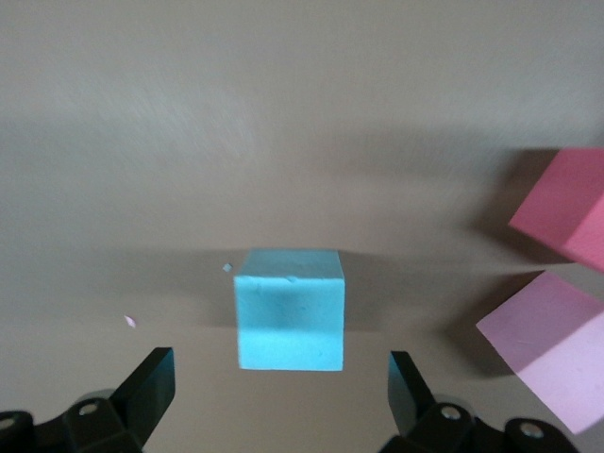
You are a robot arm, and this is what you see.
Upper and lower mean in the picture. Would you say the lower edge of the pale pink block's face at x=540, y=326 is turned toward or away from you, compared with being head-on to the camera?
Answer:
Toward
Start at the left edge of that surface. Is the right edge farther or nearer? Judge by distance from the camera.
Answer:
Nearer
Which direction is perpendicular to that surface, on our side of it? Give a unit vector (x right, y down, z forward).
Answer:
[-0.70, -0.70, -0.16]
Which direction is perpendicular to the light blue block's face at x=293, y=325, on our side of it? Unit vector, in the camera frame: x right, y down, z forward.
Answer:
[-0.03, 0.20, -0.98]
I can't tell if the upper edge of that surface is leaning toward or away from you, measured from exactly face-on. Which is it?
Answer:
Toward
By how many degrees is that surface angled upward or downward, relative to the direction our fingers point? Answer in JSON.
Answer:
{"direction": "down", "degrees": 7}
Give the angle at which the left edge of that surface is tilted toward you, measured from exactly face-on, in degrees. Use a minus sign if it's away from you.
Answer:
-3
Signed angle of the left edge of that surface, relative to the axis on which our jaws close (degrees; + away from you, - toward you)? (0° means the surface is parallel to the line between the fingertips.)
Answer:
1
